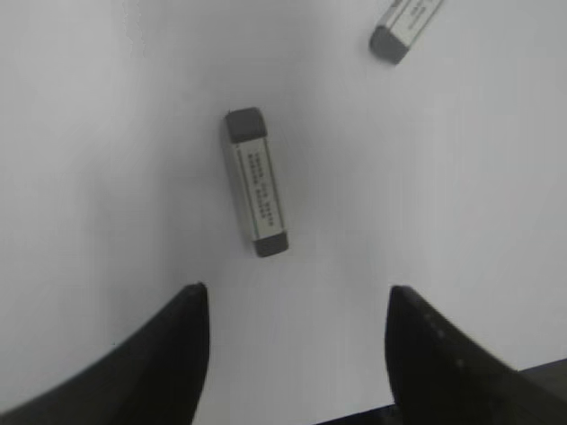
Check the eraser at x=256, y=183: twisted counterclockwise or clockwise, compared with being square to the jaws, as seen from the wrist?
Counterclockwise.

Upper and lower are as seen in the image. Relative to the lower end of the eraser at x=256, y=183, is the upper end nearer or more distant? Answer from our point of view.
Nearer.

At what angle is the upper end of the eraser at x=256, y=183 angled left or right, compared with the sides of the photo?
12° left.

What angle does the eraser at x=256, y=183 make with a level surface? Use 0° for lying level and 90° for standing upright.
1°.

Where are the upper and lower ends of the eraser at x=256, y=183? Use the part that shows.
x=241, y=109 and x=271, y=255

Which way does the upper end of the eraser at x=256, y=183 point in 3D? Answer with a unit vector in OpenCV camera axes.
x=-0.17, y=-0.92, z=-0.35

